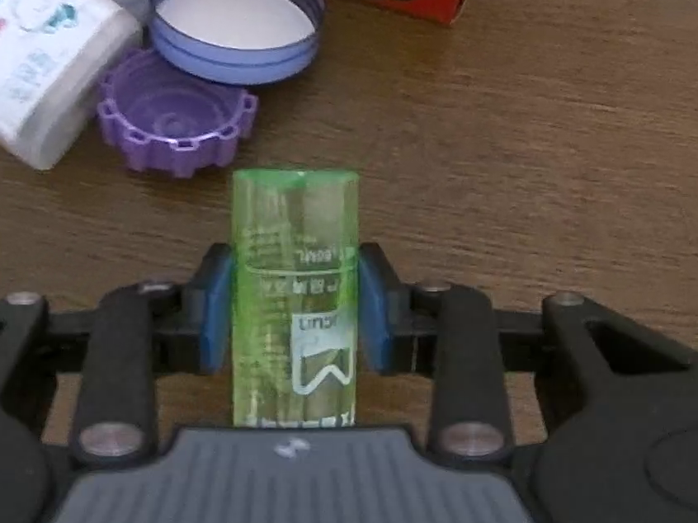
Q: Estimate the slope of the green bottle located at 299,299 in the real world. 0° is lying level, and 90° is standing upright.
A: 13°
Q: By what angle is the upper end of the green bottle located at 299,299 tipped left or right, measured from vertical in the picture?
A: Right by 2°
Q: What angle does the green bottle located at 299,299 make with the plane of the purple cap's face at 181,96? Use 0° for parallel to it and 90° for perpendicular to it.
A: 19°
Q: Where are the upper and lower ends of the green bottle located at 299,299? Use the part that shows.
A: 303,169 and 294,428
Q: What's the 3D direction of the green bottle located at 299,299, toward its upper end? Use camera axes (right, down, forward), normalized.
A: x=0.02, y=-1.00, z=0.04
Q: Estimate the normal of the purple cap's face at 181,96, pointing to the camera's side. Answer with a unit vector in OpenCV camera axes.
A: x=0.26, y=-0.37, z=-0.89
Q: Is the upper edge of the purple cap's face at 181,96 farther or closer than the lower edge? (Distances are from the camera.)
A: Farther
